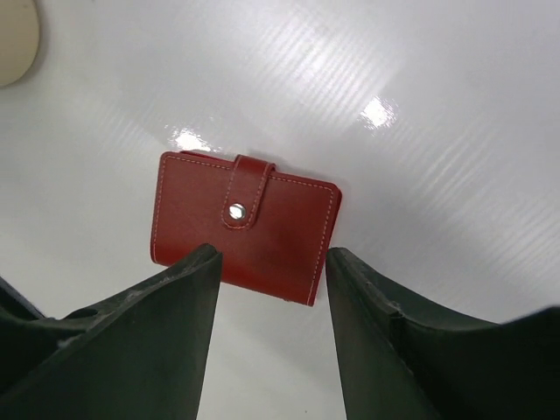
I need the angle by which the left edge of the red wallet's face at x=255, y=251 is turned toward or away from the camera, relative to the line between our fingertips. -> Away by 7 degrees
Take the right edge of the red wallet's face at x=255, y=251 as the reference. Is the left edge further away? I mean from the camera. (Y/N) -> Y
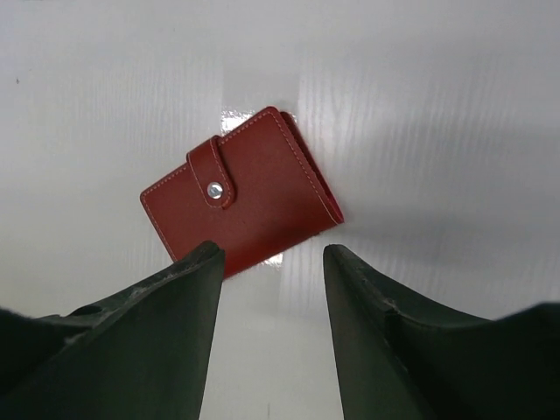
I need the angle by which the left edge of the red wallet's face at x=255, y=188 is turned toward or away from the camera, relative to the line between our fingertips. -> Away by 15 degrees
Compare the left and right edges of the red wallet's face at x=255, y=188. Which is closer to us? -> Right
